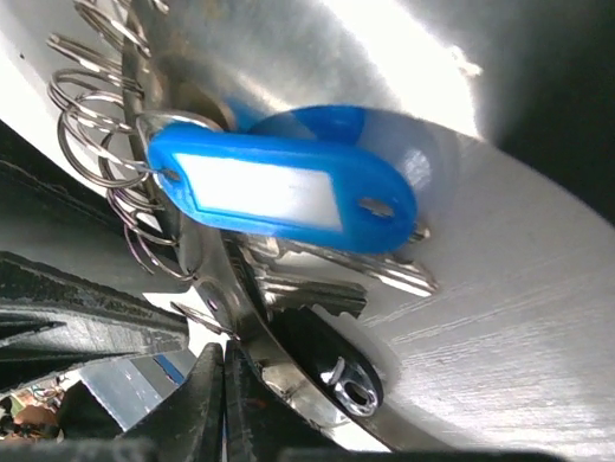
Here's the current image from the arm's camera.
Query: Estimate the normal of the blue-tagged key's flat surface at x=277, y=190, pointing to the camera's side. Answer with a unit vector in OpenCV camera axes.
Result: x=-0.34, y=0.63, z=-0.70
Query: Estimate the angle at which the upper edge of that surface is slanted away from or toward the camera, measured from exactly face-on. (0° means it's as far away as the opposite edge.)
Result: 39 deg toward the camera
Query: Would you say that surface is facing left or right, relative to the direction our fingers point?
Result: left
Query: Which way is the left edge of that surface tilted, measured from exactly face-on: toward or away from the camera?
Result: away from the camera
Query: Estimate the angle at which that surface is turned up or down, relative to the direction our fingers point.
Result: 1 deg down
